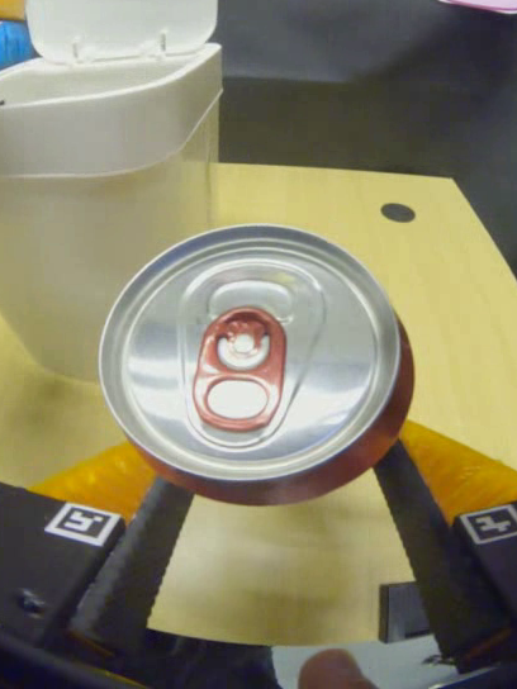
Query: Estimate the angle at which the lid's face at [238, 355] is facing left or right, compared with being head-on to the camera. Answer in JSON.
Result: {"direction": "left", "degrees": 13}
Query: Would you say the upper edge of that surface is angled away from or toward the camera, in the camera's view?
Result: away
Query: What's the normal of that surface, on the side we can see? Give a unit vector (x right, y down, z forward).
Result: x=-0.17, y=-0.25, z=-0.95
